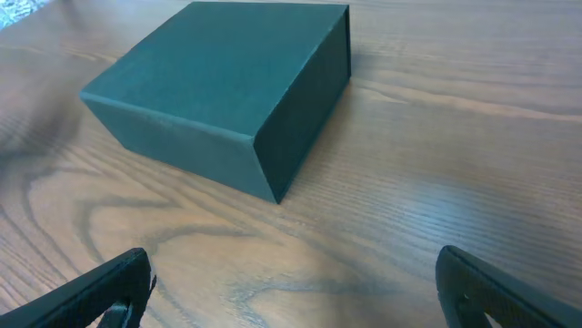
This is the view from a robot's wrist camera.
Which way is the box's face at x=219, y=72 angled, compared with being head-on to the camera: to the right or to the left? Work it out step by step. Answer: Normal (right, down, forward): (-0.18, -0.60, -0.78)
Result: To the left.
